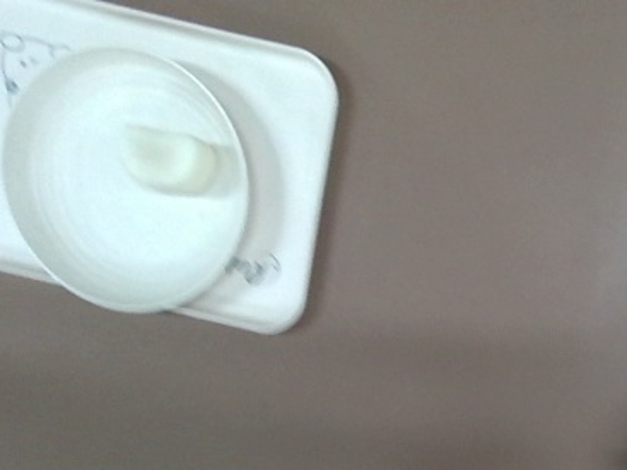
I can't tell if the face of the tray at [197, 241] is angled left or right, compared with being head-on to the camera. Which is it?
left

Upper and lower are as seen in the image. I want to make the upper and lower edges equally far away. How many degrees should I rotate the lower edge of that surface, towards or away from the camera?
turn it 3 degrees away from the camera

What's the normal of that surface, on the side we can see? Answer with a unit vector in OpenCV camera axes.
(-0.37, -0.07, -0.93)

